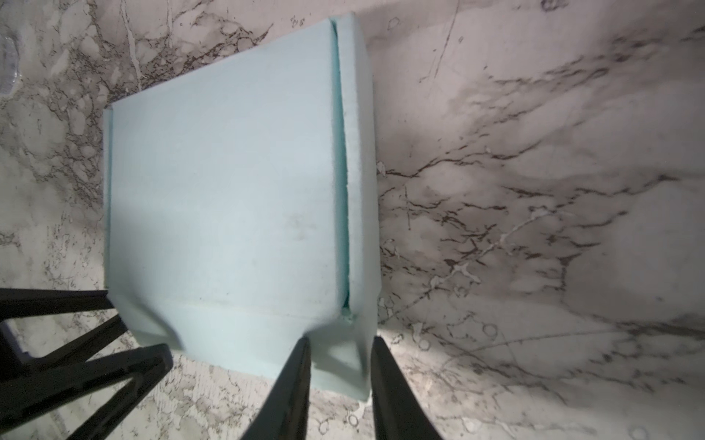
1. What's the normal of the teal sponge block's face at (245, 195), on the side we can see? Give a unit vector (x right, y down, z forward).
x=-0.35, y=0.00, z=-0.94
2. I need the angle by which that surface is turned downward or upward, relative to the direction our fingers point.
up by 29°
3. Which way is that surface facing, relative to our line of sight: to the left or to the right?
left
